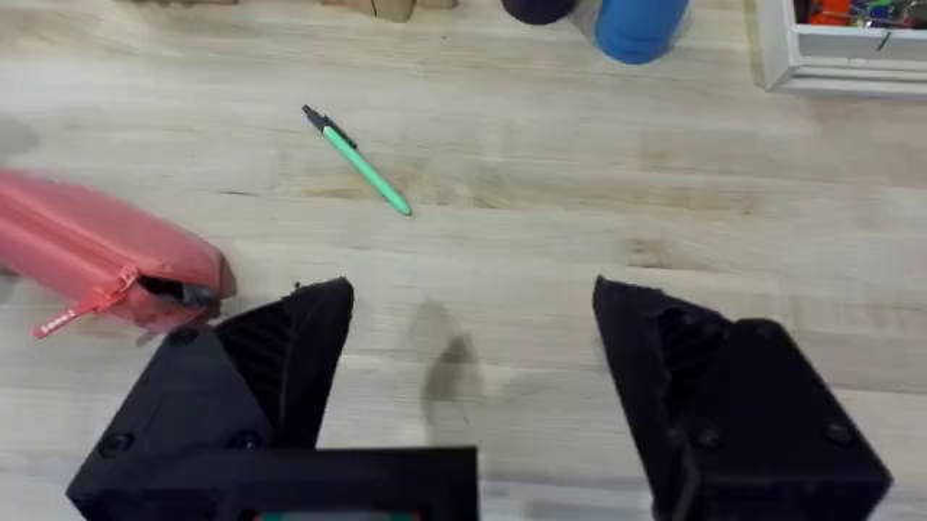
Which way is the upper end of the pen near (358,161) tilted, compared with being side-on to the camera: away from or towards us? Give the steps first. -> Ends: upper (305,104); lower (408,215)
Axis, lower to upper (right, down, forward): (-0.67, -0.71, 0.21)
Result: away
